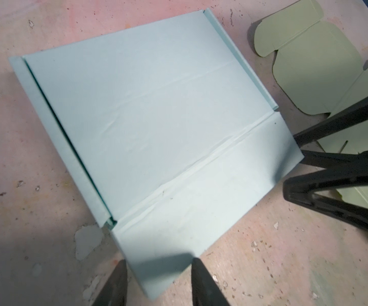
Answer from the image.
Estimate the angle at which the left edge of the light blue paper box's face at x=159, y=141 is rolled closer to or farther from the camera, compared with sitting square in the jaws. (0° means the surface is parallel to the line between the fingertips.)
Closer by 14°
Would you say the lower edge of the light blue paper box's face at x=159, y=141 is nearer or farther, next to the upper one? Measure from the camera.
Nearer
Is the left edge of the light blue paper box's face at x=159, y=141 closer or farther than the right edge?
Closer
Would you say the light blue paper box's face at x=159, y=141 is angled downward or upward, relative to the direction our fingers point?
Up
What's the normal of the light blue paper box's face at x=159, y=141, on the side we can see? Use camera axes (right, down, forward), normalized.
[0.38, -0.34, -0.86]
